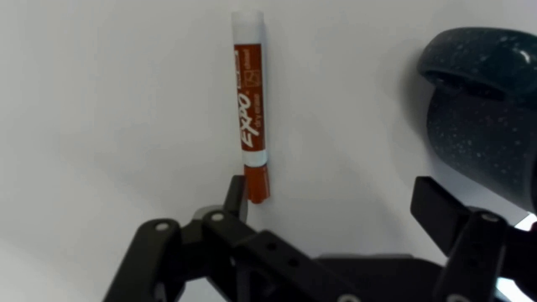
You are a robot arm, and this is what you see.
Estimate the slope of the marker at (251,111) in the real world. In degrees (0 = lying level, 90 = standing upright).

2 degrees

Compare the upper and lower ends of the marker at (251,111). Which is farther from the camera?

Lower

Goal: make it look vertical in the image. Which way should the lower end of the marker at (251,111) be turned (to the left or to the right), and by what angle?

Turn it left by 4 degrees

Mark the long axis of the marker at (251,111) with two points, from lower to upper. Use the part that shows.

(257,203) and (244,11)

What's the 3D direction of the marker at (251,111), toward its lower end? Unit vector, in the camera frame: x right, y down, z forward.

x=0.04, y=0.93, z=0.37

